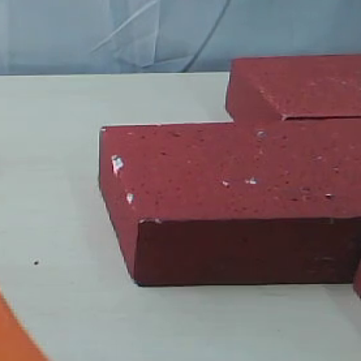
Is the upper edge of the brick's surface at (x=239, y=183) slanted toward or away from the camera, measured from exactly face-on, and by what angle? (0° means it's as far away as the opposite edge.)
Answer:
away by 59°
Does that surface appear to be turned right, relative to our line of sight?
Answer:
yes
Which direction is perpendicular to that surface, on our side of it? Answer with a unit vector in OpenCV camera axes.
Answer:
x=0.12, y=-0.85, z=-0.52
